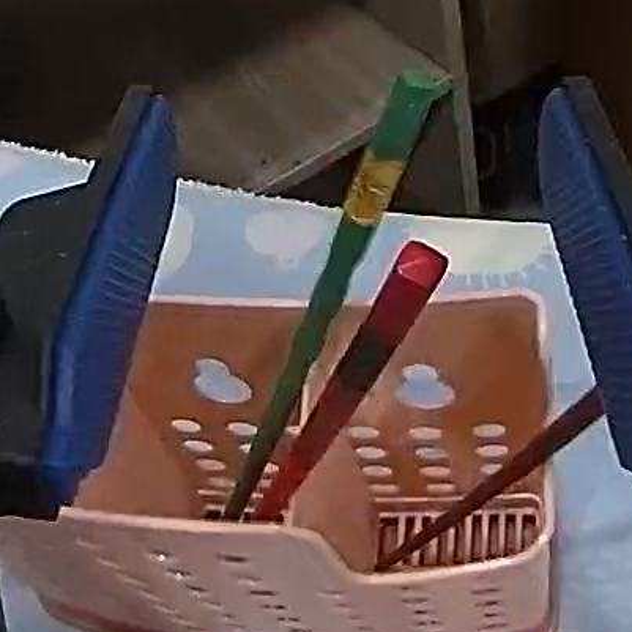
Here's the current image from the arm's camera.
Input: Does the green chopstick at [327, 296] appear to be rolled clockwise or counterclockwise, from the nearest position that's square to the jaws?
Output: Clockwise.
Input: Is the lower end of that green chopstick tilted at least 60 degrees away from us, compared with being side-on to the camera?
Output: No.
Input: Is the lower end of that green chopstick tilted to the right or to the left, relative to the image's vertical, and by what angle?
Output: To the left by 23 degrees.
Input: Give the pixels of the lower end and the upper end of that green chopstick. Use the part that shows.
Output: [227, 520] and [422, 66]
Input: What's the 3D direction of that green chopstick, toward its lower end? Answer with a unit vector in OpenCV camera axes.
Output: [-0.28, 0.67, 0.68]
